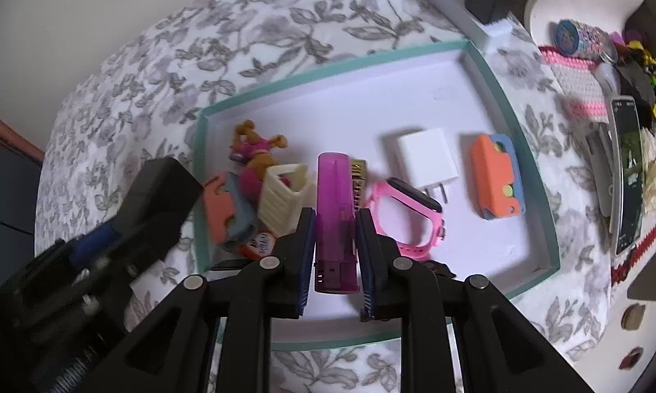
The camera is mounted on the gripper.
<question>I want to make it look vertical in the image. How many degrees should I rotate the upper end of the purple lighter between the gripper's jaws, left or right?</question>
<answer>turn it 1 deg left</answer>
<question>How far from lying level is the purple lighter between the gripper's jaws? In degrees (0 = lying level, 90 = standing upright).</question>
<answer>7 deg</answer>
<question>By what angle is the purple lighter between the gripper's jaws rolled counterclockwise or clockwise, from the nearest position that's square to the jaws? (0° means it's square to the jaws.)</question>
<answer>1 deg clockwise</answer>
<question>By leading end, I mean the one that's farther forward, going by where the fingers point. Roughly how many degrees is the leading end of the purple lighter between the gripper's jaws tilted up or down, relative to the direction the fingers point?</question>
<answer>46 deg up</answer>
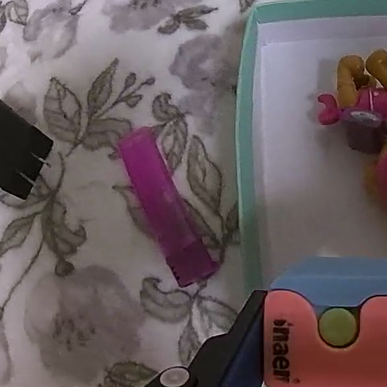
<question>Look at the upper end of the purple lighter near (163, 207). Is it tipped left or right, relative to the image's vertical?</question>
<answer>left</answer>
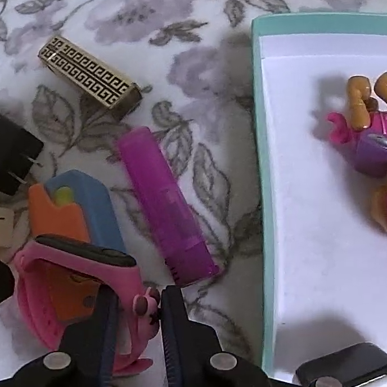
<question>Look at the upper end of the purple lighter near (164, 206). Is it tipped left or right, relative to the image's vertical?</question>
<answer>left</answer>
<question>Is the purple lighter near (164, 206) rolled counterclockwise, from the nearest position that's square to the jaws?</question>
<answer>yes</answer>
